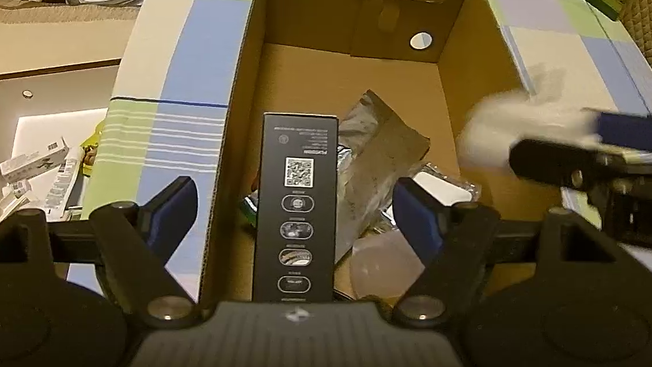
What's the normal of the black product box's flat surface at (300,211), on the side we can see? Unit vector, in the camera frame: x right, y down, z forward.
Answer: (0.15, -0.11, -0.98)
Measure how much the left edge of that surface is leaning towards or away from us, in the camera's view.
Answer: 5 degrees towards
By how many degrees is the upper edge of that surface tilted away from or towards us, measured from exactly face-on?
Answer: 3 degrees away
